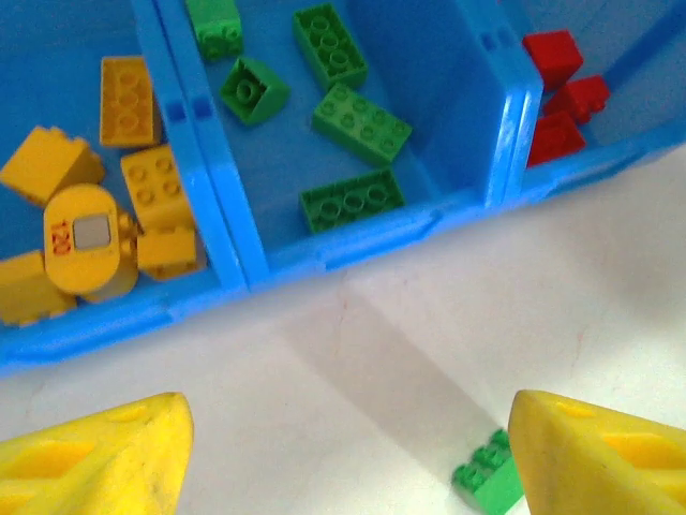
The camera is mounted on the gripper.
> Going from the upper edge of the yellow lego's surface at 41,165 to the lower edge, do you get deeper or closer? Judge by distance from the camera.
Closer
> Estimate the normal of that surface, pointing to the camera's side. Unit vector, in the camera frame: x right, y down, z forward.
[0.11, -0.27, -0.96]
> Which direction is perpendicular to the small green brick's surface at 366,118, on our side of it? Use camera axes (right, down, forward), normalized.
[0.10, -0.25, -0.96]
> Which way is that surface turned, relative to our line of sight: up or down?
Up
